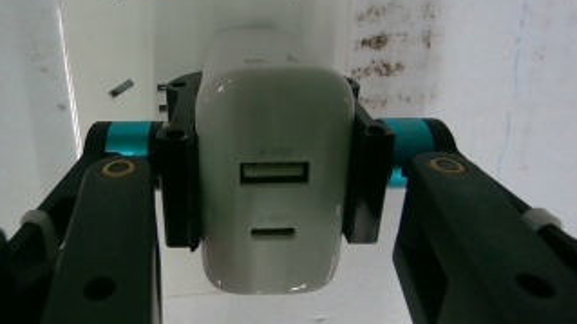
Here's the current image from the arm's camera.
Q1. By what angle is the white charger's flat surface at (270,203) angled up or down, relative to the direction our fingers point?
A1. 0°

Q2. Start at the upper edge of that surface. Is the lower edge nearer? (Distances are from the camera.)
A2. no

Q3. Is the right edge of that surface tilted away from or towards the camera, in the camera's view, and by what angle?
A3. away by 12°

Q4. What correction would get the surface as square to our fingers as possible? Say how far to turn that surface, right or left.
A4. turn it left by 3°

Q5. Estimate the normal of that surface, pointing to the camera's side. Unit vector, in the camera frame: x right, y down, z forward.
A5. (0.22, 0.44, -0.87)

